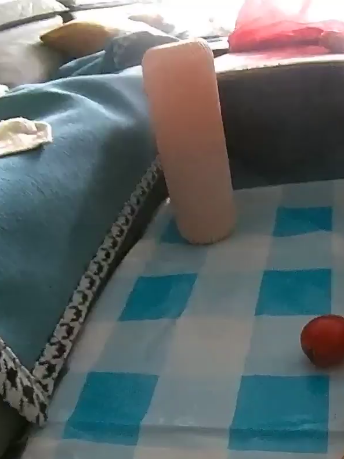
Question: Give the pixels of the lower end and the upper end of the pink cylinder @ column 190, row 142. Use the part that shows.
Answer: column 213, row 243 and column 171, row 42

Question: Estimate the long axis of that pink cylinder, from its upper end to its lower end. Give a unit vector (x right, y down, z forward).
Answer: x=0.27, y=0.86, z=0.43

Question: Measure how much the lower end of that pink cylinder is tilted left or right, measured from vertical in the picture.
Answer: 12° right

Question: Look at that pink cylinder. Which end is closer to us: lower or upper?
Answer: upper

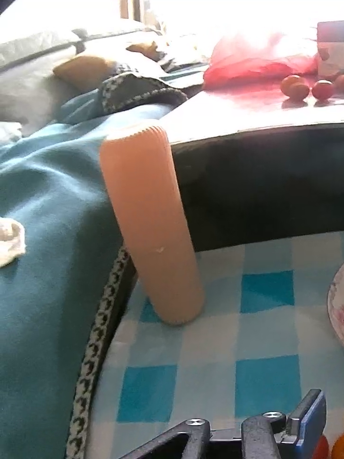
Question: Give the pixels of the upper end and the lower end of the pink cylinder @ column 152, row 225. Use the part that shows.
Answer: column 129, row 126 and column 186, row 322

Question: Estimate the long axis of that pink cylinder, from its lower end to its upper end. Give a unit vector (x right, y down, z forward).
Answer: x=-0.27, y=-0.85, z=-0.45

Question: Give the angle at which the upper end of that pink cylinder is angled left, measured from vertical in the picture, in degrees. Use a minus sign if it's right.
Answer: 16

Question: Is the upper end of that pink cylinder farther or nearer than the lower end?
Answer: nearer

